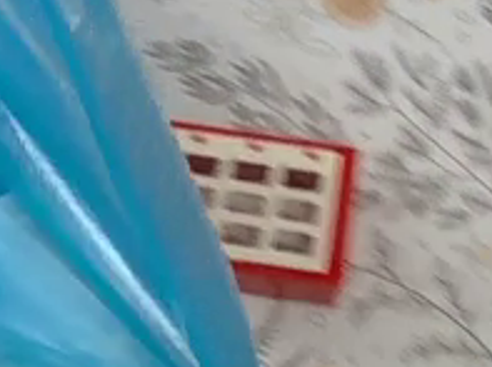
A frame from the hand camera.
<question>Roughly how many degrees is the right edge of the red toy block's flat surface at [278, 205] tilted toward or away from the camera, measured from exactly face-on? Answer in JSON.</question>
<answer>{"direction": "away", "degrees": 3}</answer>
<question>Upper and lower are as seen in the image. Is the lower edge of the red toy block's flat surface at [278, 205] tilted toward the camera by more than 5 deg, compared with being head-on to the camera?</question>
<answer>yes</answer>
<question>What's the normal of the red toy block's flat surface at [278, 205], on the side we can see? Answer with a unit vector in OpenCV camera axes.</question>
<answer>(0.02, -0.39, -0.92)</answer>
